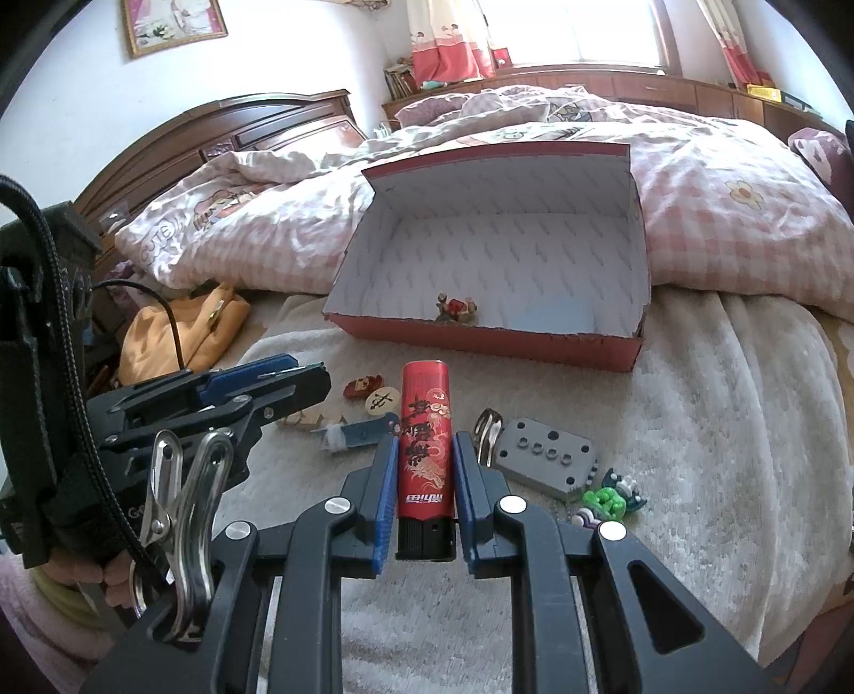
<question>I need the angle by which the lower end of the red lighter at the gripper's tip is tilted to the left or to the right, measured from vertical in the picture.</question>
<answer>1° to the right</answer>
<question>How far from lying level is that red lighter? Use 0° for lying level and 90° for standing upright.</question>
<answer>6°</answer>
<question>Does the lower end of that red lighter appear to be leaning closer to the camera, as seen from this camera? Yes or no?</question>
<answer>yes</answer>
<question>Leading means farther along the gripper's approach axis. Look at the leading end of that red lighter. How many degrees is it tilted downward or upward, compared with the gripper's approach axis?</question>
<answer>34° upward</answer>
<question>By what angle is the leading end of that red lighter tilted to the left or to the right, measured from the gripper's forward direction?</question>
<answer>2° to the left</answer>
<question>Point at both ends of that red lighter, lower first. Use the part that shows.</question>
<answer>(427, 561) and (422, 361)</answer>
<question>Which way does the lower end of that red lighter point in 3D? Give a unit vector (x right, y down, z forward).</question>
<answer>x=0.02, y=0.72, z=-0.69</answer>
